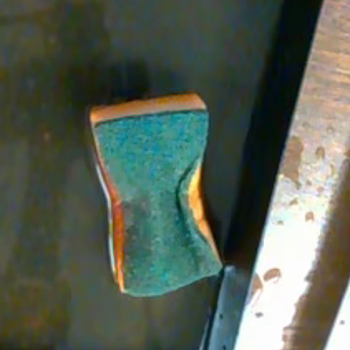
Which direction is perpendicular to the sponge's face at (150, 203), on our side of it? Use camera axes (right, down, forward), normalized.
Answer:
[0.15, 0.34, -0.93]
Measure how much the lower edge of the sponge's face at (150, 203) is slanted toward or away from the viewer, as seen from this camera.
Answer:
away from the viewer by 23 degrees
